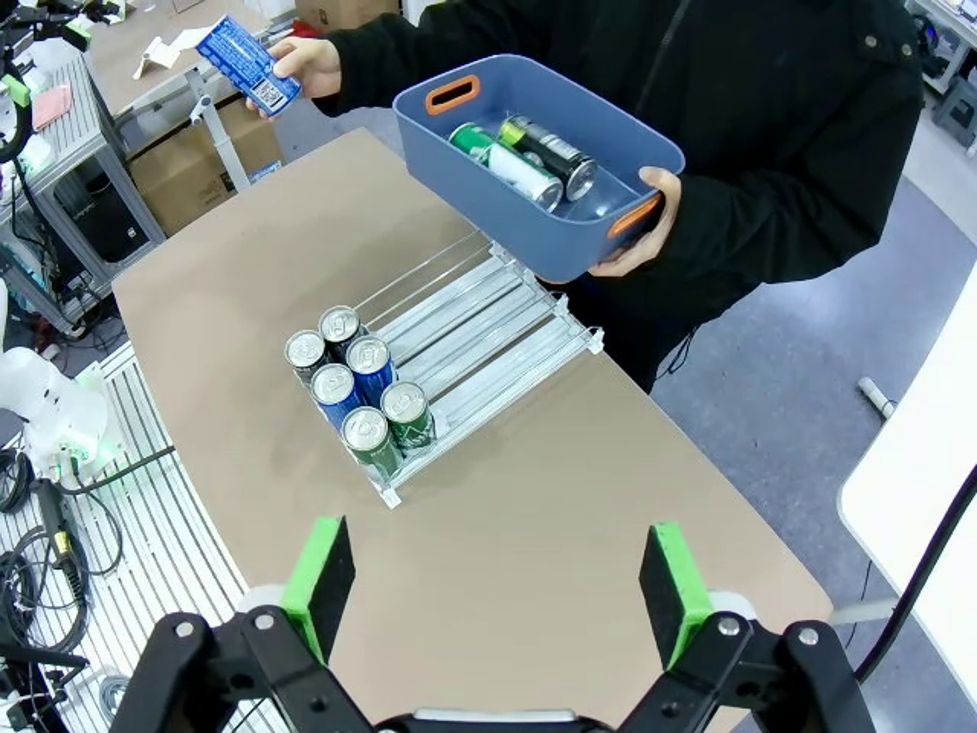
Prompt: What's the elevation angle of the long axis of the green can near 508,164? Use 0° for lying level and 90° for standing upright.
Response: 1°

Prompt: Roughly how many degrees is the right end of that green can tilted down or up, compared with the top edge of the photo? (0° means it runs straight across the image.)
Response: 35° down

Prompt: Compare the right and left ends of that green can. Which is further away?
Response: the left end

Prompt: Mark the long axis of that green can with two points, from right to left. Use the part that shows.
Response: 559,201 and 455,128

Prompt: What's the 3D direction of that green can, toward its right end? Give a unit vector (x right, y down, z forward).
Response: x=0.66, y=0.66, z=-0.37

